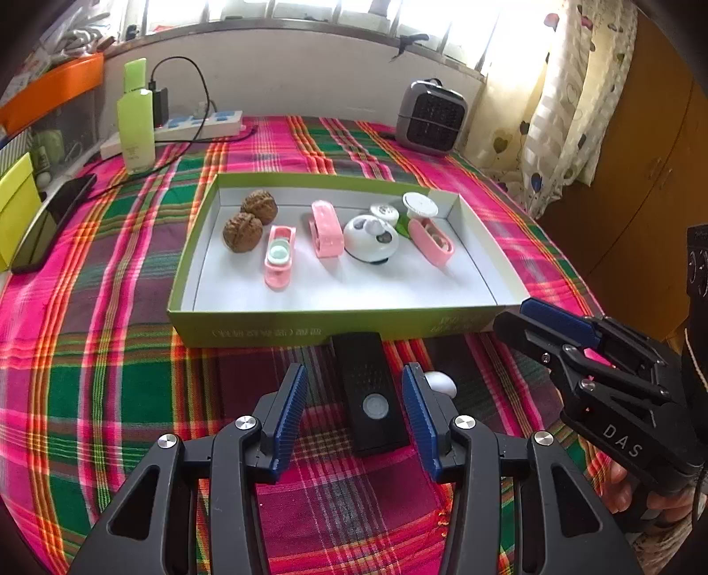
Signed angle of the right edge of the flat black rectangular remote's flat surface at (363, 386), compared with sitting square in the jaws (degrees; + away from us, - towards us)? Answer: 12
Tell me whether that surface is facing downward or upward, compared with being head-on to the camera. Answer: up
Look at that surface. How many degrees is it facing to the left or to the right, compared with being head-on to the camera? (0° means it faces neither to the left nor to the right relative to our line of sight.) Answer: right by 16 deg
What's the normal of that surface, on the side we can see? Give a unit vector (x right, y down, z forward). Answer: x=0.23, y=-0.64, z=-0.73
